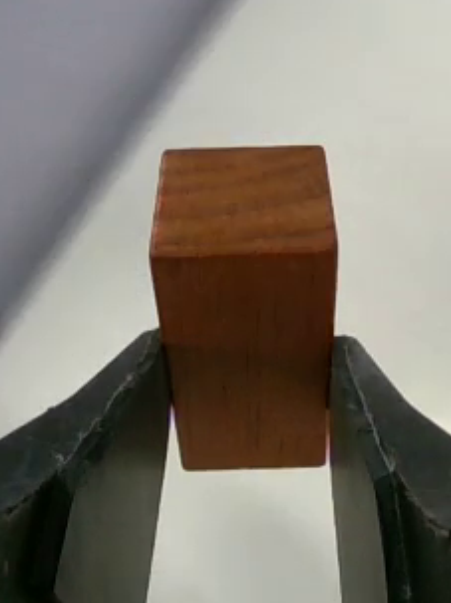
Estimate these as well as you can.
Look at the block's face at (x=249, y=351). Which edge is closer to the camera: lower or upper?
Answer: upper
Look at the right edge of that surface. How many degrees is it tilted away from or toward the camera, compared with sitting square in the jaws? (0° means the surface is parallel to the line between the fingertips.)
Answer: away by 2°
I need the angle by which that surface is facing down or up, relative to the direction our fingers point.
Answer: up by 11°
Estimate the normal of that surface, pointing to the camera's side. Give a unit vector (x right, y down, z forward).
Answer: (-0.02, 0.67, -0.74)
